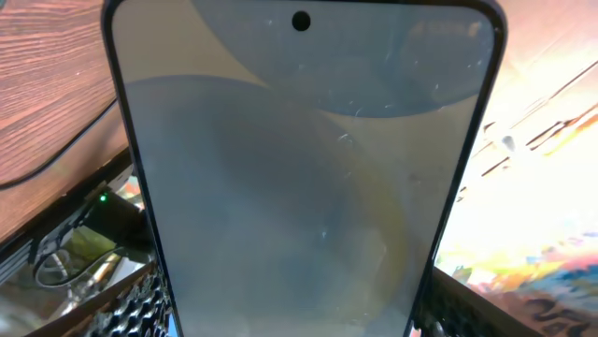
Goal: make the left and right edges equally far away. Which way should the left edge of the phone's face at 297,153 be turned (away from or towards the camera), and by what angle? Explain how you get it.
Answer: Normal (right, down, forward): (-0.05, 0.43, -0.90)
Result: Turn it 3 degrees towards the camera
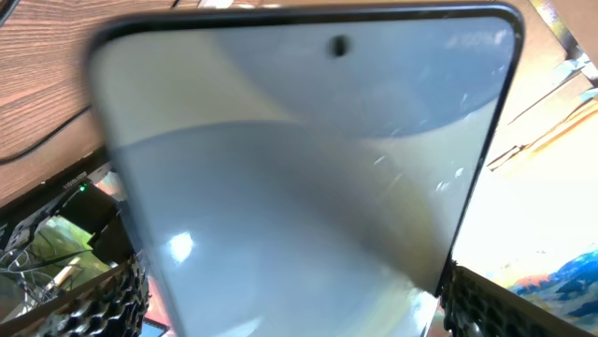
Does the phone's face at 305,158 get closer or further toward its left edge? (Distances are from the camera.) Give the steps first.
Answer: Normal (right, down, forward): (0.14, 0.44, -0.89)
Result: Closer
